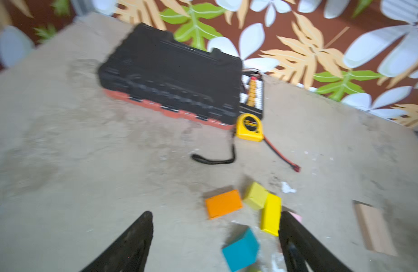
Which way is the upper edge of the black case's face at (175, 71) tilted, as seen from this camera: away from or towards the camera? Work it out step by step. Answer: Normal (right, down, forward): (0.21, -0.52, -0.83)
Result: Away
